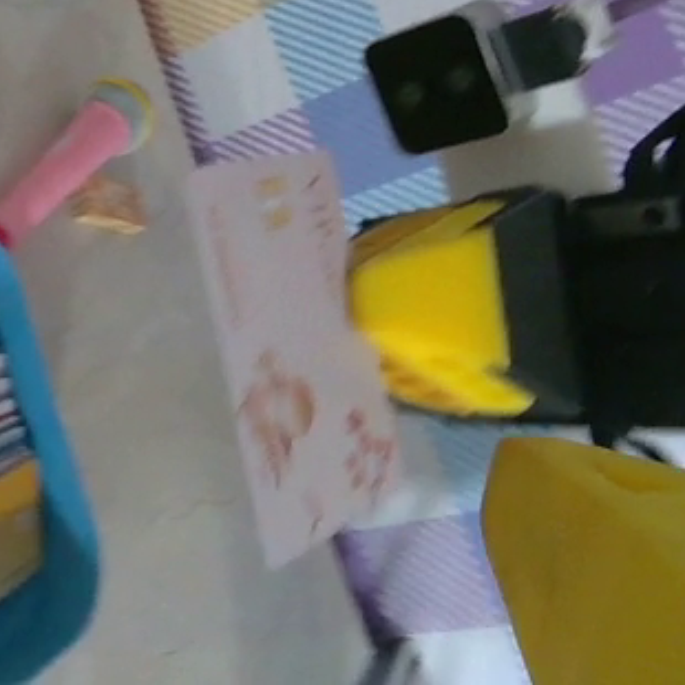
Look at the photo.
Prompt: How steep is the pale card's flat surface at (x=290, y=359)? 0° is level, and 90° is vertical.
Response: 22 deg.

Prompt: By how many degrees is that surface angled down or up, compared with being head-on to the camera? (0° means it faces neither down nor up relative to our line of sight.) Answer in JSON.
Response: {"direction": "up", "degrees": 2}

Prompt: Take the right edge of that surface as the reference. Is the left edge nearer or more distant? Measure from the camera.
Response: Nearer.

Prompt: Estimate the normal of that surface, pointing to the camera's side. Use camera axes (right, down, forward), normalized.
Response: [0.78, -0.04, -0.63]

